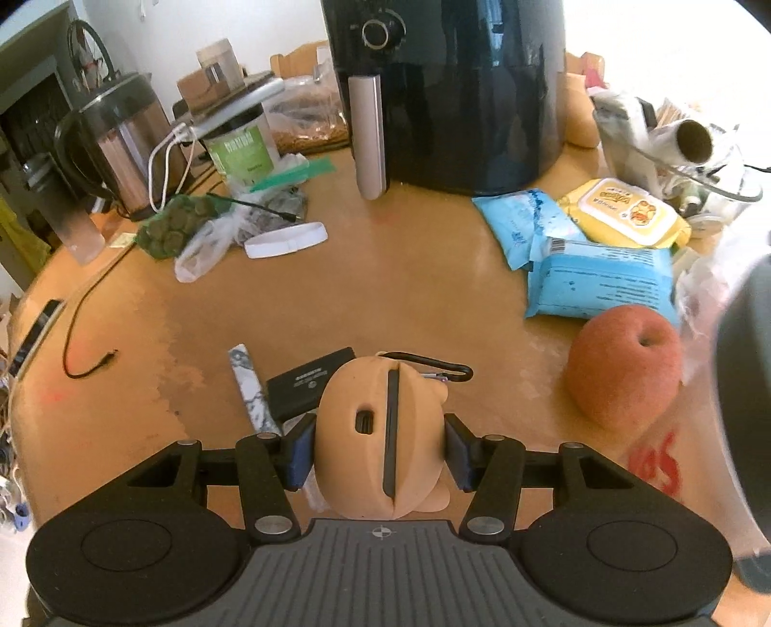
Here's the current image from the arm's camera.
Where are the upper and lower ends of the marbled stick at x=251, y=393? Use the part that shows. x=235, y=345 and x=269, y=439
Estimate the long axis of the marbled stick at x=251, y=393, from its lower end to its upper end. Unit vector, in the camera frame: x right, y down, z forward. (-0.49, -0.60, 0.63)
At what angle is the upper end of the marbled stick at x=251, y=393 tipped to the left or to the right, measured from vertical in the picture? 20° left
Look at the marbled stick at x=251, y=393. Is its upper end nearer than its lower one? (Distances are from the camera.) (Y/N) N
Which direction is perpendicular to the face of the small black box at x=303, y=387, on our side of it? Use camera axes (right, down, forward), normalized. (-0.16, -0.61, -0.78)
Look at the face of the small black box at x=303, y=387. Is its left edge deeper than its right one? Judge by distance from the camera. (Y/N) Y
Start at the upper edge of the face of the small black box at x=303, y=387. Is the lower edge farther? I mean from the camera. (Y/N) N
